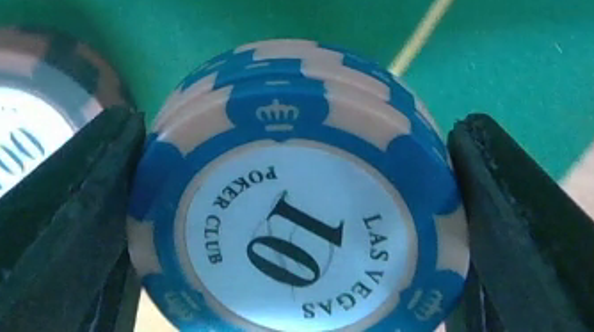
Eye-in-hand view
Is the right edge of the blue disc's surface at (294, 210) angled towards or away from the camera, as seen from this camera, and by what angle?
7 degrees towards
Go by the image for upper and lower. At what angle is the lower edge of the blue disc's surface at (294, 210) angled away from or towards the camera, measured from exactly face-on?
35 degrees away
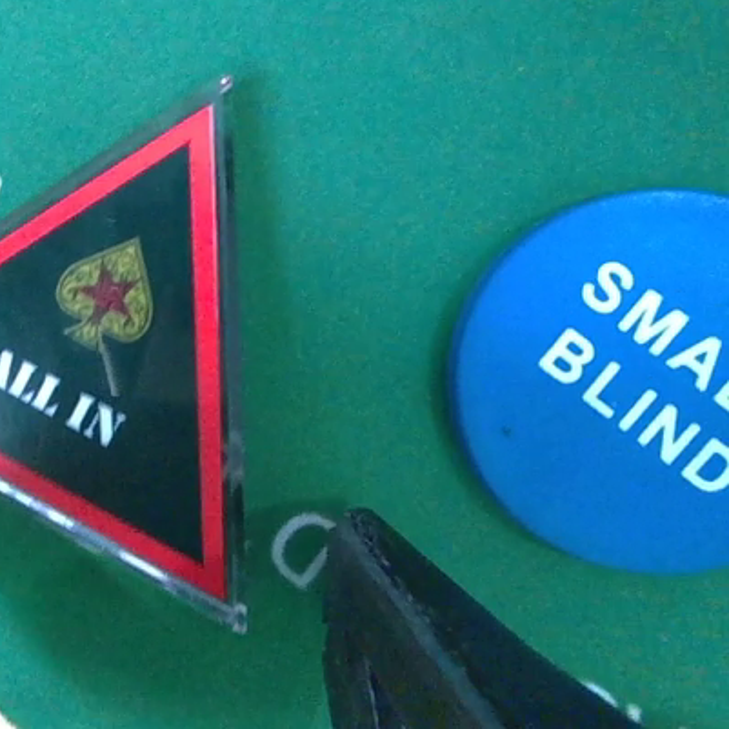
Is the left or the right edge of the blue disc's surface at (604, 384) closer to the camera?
left
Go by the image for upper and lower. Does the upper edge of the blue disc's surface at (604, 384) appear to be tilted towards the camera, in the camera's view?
yes
